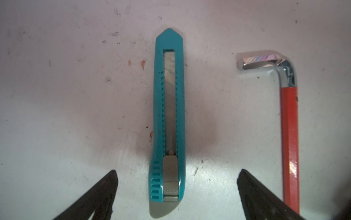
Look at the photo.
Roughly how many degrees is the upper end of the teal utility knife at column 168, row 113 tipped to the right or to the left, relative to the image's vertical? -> 2 degrees right.
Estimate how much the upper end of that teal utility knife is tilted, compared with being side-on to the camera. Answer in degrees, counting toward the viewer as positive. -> 6
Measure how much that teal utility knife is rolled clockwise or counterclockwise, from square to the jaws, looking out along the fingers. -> 2 degrees CW.
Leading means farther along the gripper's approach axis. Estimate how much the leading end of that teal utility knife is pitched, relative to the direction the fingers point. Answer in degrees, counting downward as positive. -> -66
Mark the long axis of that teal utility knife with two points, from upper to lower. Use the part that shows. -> column 171, row 28 and column 166, row 202
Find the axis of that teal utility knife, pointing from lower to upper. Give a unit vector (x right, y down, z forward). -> [0.03, -1.00, -0.05]
